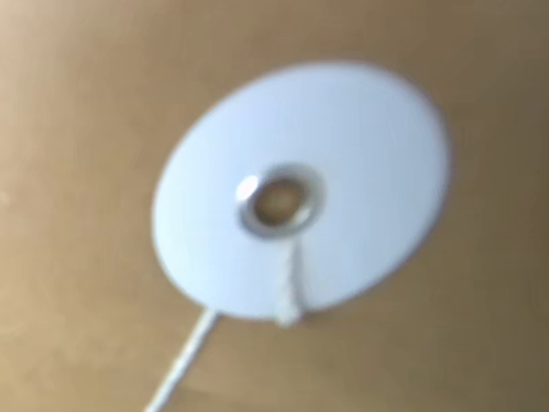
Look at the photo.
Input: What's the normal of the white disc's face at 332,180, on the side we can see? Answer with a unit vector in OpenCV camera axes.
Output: x=0.20, y=0.26, z=-0.95
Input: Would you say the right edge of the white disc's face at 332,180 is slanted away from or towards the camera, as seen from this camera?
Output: Away.
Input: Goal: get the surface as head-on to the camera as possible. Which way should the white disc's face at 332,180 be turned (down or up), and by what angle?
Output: Turn it 14° up.
